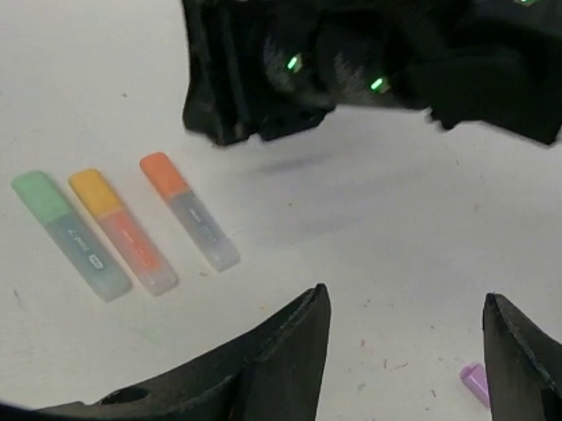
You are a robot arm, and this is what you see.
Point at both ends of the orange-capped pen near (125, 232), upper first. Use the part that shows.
(81, 170) and (166, 290)
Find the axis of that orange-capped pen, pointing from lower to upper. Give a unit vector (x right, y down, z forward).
x=-0.56, y=-0.79, z=0.25
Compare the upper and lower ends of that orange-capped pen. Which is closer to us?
lower
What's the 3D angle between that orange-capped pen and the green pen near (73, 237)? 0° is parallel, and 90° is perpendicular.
3°
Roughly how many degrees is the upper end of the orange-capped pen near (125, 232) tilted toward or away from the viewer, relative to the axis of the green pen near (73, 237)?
0°
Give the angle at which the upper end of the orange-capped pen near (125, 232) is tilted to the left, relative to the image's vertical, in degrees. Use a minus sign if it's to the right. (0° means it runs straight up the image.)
35
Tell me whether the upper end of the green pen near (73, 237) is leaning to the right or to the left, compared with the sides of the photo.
left
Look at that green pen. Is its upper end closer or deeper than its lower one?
deeper
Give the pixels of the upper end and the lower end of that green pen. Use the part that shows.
(22, 174) and (120, 295)
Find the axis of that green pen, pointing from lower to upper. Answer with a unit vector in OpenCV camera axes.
x=-0.61, y=-0.76, z=0.24
